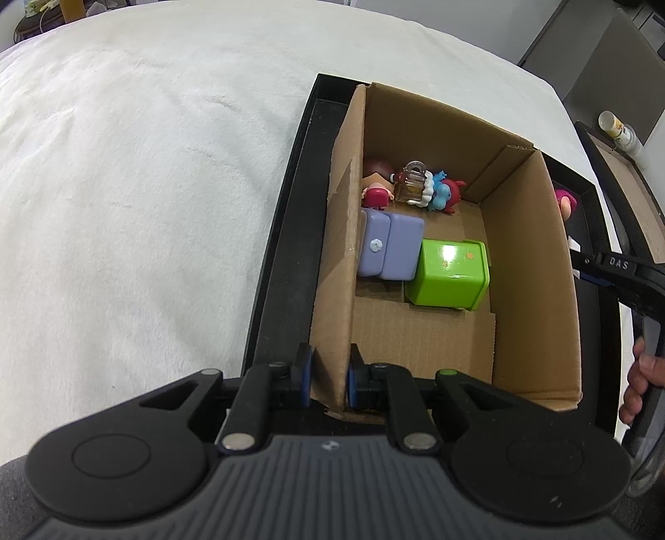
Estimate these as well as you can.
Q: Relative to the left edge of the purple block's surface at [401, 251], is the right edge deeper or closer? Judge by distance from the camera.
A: deeper
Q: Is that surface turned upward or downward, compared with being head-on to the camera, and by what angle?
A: 7 degrees downward
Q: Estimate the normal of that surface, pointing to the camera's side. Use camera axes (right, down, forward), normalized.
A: (0.20, 0.16, -0.97)
